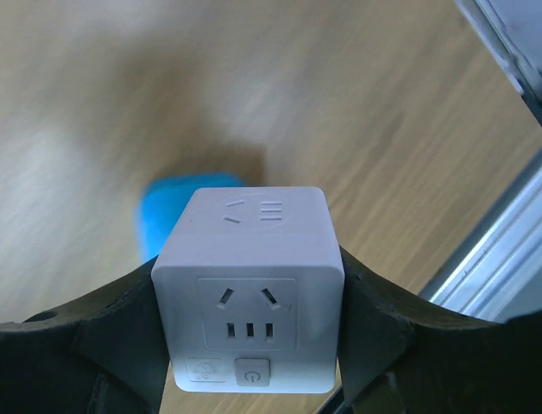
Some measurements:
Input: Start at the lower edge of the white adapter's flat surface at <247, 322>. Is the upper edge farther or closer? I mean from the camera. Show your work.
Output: Normal (right, down, forward): x=-0.02, y=0.40, z=-0.92
Result: Closer.
